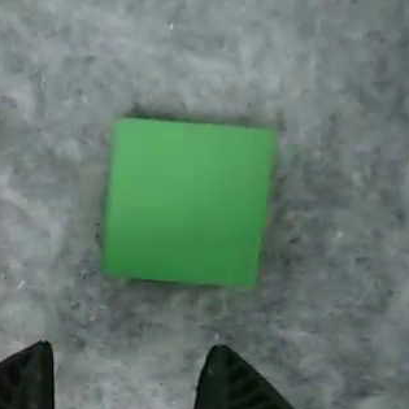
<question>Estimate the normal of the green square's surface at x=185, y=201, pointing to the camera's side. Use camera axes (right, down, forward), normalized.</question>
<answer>(0.20, 0.04, -0.98)</answer>
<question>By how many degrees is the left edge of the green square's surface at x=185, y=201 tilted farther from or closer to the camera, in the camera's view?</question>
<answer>10° closer</answer>
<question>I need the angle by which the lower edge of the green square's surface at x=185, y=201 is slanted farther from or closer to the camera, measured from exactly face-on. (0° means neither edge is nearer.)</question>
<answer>2° farther</answer>
